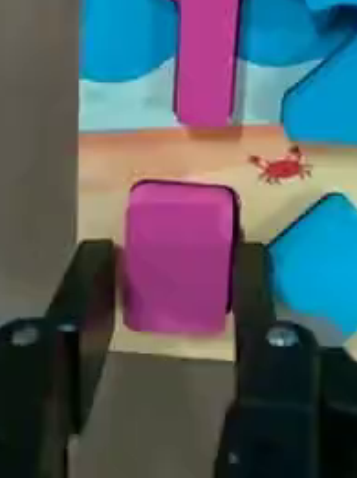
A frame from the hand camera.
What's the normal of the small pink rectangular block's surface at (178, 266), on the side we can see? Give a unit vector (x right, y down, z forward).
x=-0.05, y=0.43, z=-0.90
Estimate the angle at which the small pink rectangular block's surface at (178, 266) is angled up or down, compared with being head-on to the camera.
27 deg down
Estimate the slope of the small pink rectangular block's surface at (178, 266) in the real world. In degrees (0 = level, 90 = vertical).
6 deg
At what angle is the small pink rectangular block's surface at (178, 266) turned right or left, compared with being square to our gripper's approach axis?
1 deg right
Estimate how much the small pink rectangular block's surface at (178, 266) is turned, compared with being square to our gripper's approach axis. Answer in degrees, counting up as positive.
-3
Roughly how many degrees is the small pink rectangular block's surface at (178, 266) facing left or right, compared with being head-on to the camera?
3 deg left
